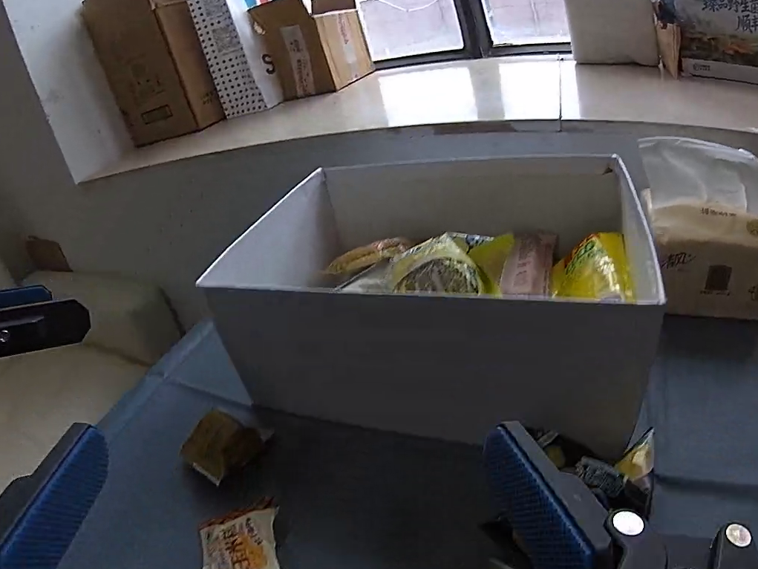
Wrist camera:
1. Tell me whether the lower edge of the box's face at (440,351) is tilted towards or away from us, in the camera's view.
away
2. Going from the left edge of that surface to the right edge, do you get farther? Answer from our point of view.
no
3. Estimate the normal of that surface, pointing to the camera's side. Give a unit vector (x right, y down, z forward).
x=-0.32, y=0.57, z=-0.76
